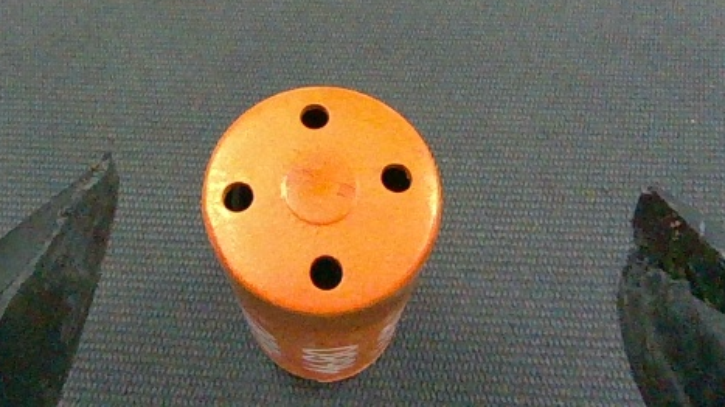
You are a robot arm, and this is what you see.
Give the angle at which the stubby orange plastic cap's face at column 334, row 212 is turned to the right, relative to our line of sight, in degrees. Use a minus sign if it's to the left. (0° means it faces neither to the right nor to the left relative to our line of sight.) 2
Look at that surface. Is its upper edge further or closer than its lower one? Further
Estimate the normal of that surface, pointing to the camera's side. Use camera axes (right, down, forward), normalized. x=0.07, y=-0.43, z=-0.90
